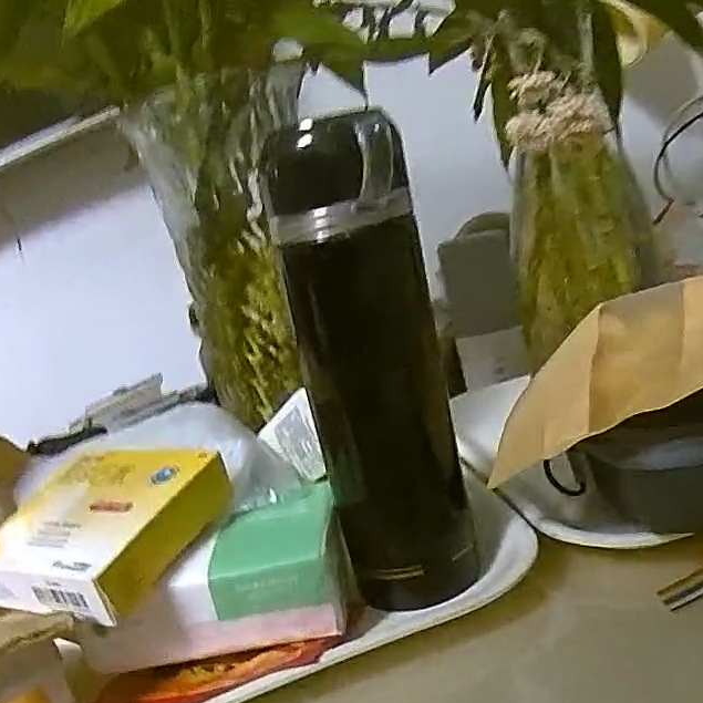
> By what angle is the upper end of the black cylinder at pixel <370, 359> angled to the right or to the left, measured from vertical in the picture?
Left by 11°
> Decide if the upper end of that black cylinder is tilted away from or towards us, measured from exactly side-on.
Towards
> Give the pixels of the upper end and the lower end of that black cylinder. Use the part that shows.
<327, 115> and <424, 607>
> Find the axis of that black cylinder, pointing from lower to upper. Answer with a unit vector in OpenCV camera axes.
x=-0.22, y=-0.95, z=-0.22
